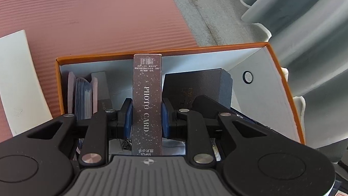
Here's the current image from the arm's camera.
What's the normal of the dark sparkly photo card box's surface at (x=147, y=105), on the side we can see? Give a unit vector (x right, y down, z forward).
[0.14, -0.11, -0.98]
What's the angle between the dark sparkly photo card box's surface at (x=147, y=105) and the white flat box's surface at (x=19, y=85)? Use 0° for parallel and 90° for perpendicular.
21°
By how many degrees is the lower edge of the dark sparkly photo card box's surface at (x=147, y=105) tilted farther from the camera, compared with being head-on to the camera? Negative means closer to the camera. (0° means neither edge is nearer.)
-4
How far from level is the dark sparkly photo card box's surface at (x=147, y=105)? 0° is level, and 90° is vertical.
22°
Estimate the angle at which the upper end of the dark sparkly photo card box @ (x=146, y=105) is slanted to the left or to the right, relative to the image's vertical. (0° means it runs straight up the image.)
2° left
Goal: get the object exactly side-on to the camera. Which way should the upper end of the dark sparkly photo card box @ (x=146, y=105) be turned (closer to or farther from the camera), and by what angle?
turn it 4° closer to the camera
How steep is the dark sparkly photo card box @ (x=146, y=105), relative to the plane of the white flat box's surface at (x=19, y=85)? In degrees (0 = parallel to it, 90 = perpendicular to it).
9°
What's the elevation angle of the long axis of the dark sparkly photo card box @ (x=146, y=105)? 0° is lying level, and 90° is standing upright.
9°
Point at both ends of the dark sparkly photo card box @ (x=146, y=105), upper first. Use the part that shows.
(x=144, y=53) and (x=148, y=156)
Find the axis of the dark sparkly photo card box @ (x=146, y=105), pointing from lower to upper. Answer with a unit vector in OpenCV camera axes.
[-0.07, -0.99, 0.10]
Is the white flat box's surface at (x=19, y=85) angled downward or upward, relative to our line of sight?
up
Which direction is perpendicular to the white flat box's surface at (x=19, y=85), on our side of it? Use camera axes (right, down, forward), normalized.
[0.44, -0.28, -0.86]
